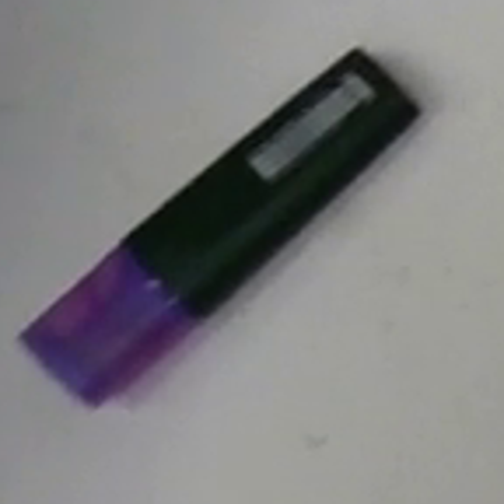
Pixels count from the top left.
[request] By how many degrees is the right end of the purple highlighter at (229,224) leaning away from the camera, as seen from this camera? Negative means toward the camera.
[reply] -5
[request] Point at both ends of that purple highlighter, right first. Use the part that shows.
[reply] (391,79) and (54,379)
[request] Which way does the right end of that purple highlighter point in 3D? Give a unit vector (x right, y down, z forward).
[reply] [0.71, -0.70, -0.09]
